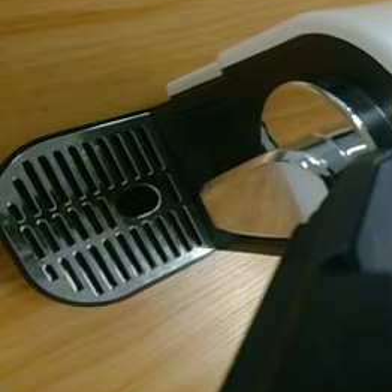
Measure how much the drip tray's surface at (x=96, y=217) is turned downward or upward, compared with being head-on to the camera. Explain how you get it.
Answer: Normal (right, down, forward): x=0.34, y=0.00, z=-0.94
Result: Downward by 2 degrees
